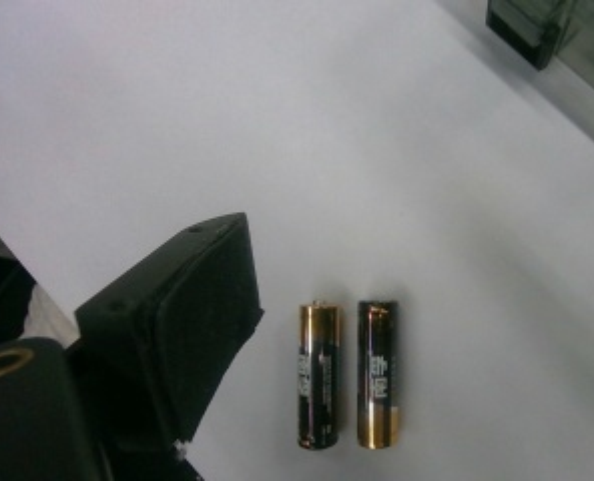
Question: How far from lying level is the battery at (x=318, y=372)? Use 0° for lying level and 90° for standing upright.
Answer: 2°

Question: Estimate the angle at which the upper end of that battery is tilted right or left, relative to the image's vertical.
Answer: right by 1°

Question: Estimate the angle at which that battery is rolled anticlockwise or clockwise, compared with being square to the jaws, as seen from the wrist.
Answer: 0°

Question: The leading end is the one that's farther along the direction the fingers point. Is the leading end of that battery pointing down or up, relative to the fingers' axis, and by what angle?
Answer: up by 67°

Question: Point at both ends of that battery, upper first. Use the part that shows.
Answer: (x=320, y=301) and (x=317, y=448)

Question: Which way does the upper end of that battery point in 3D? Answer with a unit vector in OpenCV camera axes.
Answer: x=0.03, y=-1.00, z=0.08

